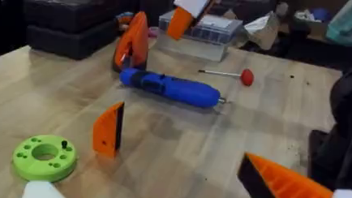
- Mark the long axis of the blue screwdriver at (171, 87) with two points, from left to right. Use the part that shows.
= (120, 72) and (225, 103)
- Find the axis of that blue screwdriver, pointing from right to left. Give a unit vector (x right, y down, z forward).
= x=-0.92, y=-0.30, z=0.25
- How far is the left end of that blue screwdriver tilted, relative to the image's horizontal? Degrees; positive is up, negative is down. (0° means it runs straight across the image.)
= 16
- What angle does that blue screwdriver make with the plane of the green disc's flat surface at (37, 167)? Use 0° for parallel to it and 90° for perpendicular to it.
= 1 degree.
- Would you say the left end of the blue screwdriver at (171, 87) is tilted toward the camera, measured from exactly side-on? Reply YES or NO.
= NO
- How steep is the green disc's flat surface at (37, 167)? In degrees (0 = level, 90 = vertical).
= 1 degree.
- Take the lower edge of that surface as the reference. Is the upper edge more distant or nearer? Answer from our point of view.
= More distant.
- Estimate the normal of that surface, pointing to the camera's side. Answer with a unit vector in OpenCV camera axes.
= x=0.17, y=-0.87, z=-0.47
